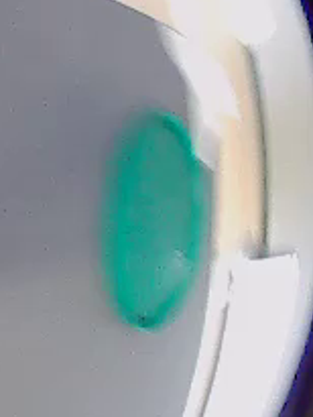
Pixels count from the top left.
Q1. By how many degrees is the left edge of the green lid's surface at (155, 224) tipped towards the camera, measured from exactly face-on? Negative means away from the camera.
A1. 54

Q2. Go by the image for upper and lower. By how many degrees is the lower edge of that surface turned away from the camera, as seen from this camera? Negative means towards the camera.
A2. 0

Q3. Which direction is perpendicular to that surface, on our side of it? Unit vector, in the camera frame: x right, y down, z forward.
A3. [0.81, -0.03, -0.59]

